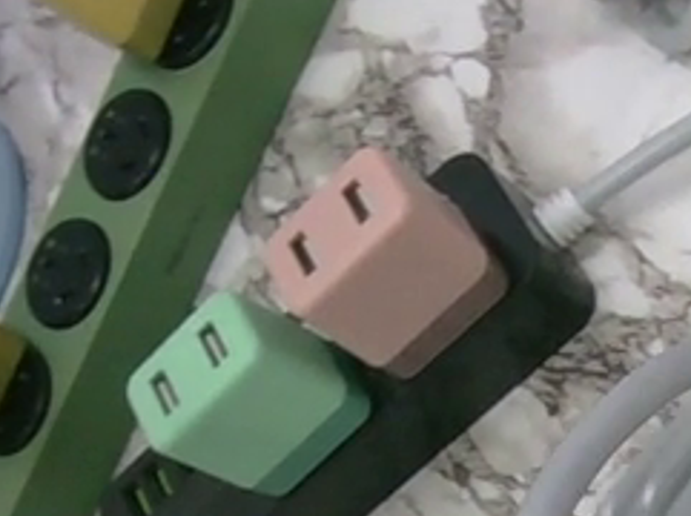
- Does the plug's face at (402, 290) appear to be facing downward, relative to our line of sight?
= yes
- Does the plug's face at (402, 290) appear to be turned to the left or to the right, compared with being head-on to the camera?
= to the right
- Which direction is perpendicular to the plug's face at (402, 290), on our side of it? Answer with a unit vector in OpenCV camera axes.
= x=0.35, y=0.61, z=-0.71
